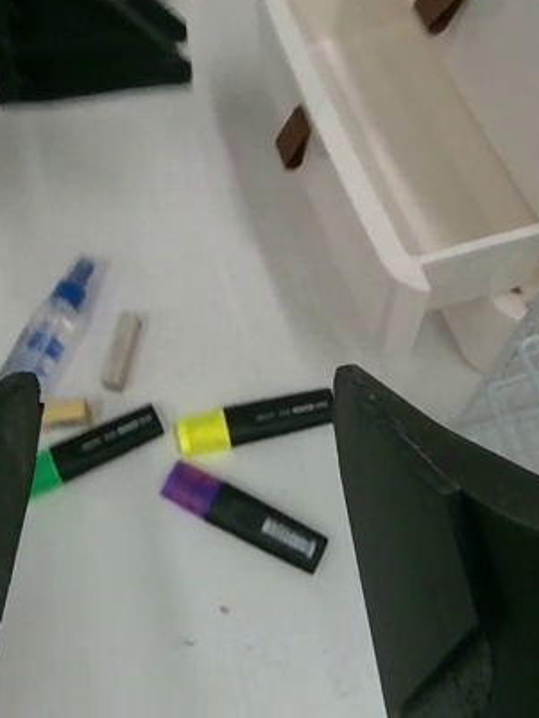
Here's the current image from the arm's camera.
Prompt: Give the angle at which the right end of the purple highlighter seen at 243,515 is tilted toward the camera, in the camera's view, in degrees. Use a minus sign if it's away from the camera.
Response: 5

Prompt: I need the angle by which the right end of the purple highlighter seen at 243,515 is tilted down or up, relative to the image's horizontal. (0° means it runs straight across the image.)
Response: down by 28°

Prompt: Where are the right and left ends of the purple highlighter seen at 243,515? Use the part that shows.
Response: 321,557 and 169,475

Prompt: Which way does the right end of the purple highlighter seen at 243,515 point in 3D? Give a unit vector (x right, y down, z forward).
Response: x=0.89, y=0.42, z=-0.16

